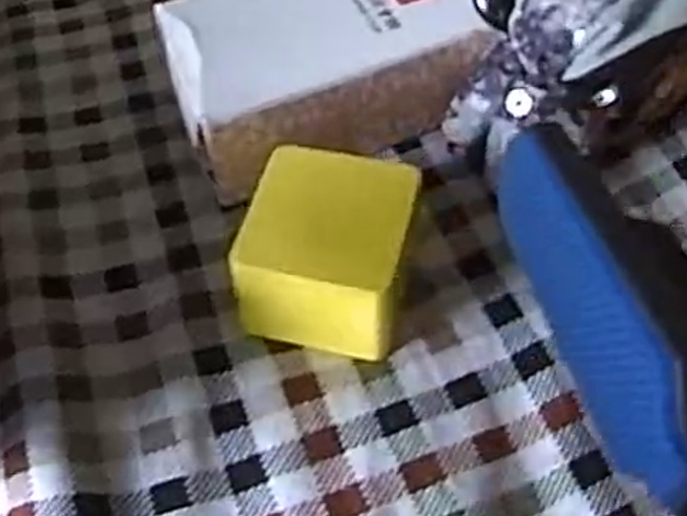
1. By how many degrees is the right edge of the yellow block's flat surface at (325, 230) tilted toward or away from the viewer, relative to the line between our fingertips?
8° toward
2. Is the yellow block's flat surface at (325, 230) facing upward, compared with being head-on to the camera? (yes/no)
Yes
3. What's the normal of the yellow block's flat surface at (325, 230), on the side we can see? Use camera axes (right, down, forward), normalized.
(-0.03, -0.55, -0.83)
